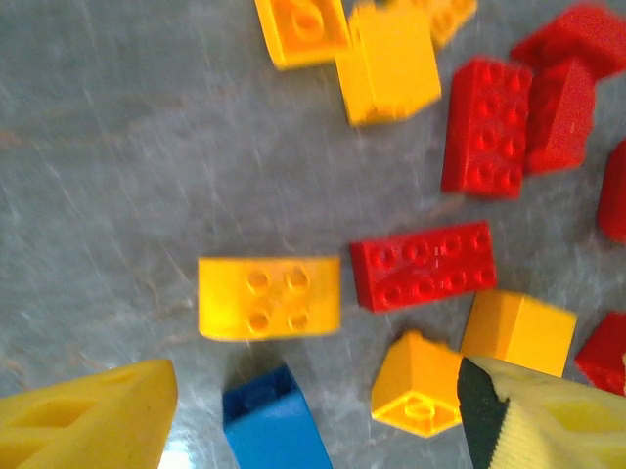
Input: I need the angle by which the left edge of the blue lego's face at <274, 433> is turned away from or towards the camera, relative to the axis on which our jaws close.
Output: 15 degrees towards
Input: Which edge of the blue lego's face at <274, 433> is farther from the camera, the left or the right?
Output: right
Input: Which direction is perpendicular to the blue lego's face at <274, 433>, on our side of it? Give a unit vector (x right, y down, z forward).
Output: [0.25, -0.02, -0.97]
